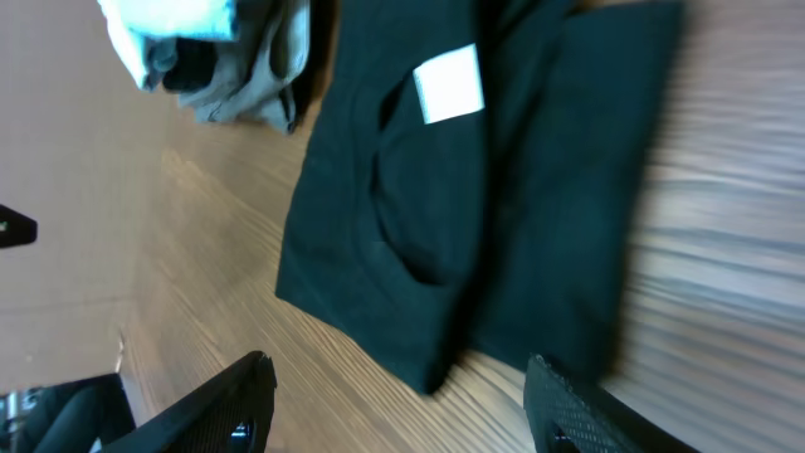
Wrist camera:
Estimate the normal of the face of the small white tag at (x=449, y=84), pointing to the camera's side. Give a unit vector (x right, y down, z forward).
(-0.70, -0.06, -0.71)
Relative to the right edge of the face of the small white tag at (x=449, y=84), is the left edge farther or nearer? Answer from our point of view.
farther
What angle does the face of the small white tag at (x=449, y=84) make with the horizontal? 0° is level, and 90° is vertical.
2°
